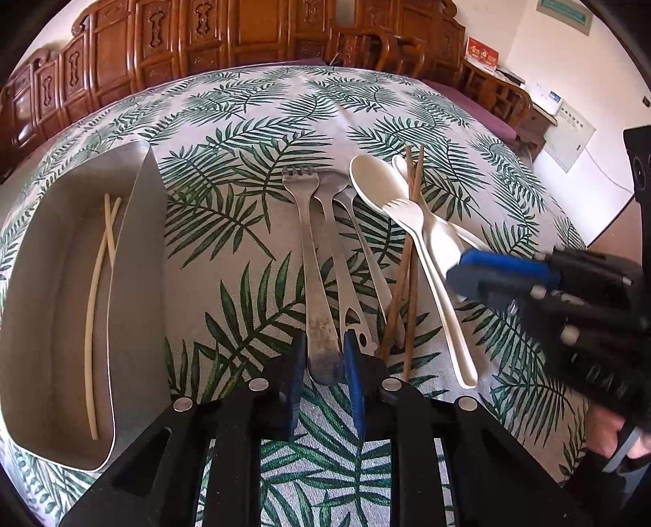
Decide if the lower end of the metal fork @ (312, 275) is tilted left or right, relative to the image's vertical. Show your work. Ends: lower (330, 385); upper (296, 165)
Result: right
